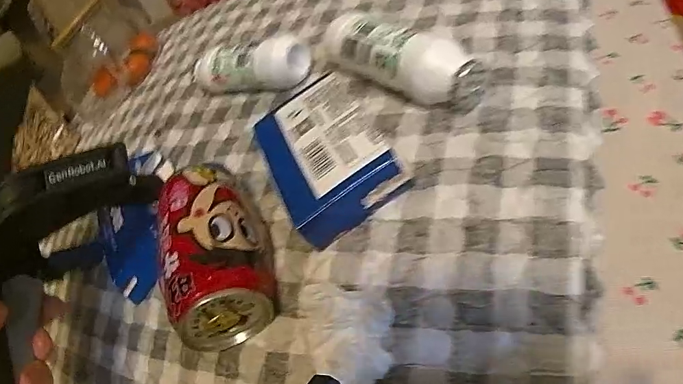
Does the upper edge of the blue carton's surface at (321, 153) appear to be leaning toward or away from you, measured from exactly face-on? Away.
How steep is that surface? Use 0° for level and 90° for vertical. 2 degrees.
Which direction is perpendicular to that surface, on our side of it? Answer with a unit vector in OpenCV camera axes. [-0.43, -0.52, -0.73]
